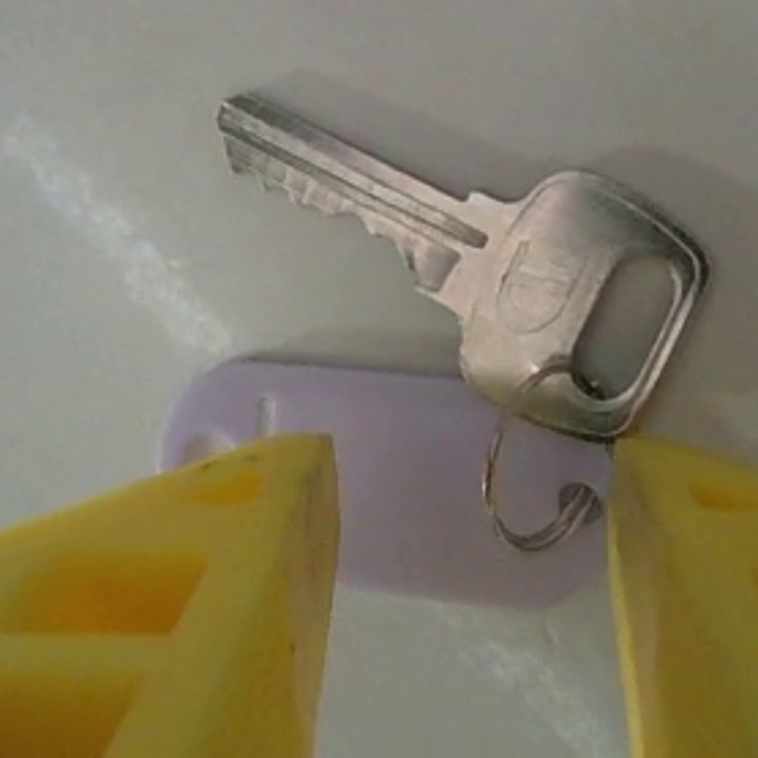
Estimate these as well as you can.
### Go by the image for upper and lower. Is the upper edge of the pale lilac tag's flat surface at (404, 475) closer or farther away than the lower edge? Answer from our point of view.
closer

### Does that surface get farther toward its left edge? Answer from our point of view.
yes

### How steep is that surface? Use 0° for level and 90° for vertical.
1°

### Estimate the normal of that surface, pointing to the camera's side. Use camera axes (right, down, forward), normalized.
[-0.30, 0.28, -0.91]

